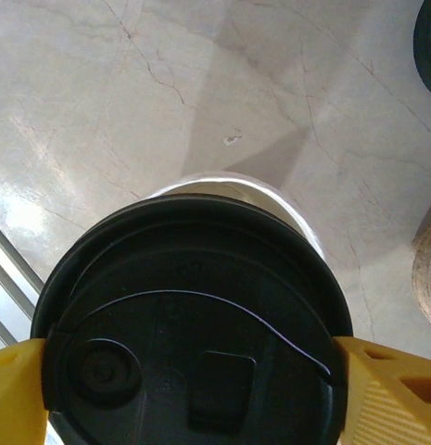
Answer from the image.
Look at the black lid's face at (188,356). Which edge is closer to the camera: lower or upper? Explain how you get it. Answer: Normal (right, down, forward): (0.05, 0.15, -0.99)
Result: the upper edge
